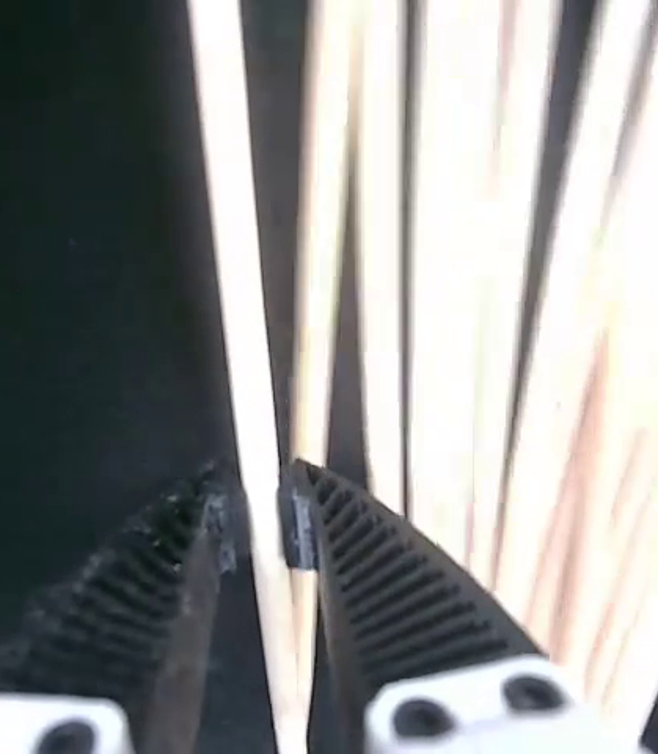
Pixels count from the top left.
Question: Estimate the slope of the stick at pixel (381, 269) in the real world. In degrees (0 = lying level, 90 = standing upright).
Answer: 3°

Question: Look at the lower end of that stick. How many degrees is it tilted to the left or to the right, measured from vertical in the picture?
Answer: 1° to the right

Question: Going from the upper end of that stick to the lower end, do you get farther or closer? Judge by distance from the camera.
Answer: farther

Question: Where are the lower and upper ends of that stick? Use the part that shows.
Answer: (383, 512) and (378, 0)

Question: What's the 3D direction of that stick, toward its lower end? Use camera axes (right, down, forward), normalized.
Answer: (0.04, 0.90, 0.43)

